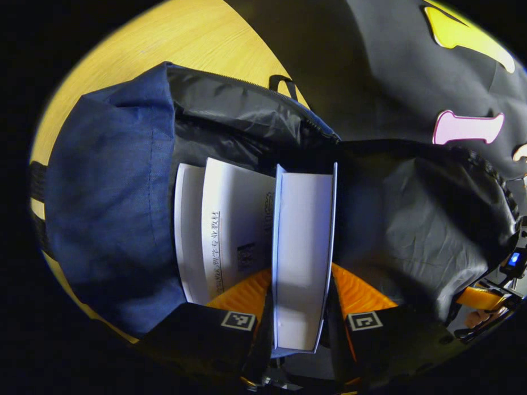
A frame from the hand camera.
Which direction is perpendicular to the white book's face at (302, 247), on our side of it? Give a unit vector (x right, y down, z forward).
x=-0.31, y=-0.04, z=-0.95

